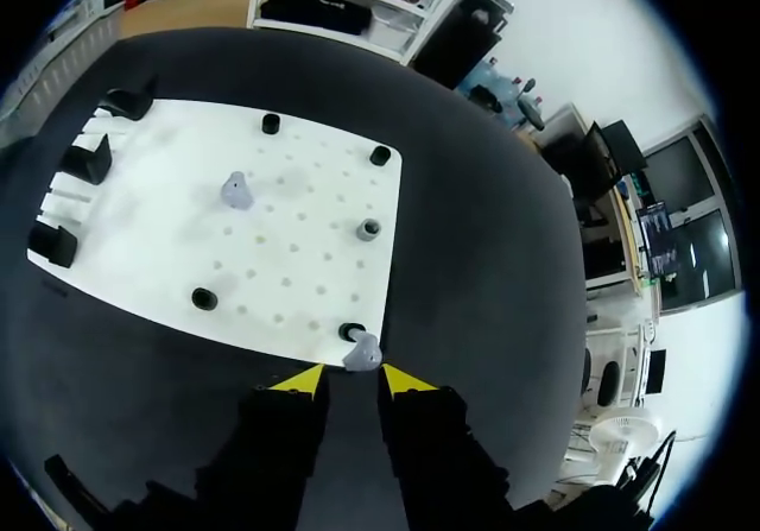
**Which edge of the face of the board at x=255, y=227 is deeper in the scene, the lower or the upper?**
upper

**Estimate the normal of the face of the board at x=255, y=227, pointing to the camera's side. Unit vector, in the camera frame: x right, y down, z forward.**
(0.42, -0.23, -0.88)

